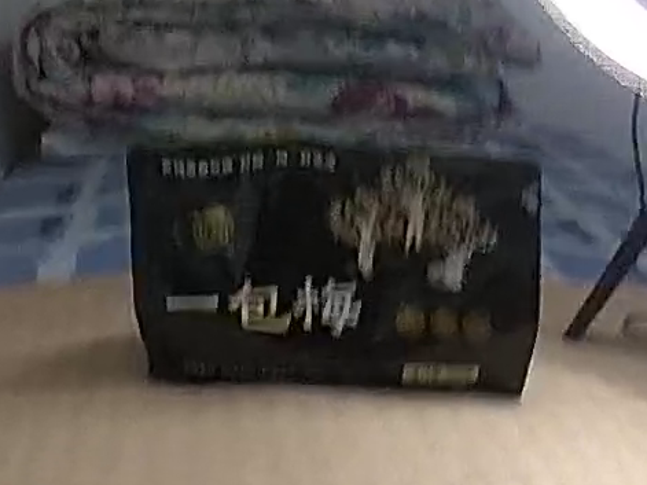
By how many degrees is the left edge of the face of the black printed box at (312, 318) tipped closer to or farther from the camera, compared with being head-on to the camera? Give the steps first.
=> Normal (right, down, forward): (0.05, 0.06, -1.00)
Result: closer by 2°
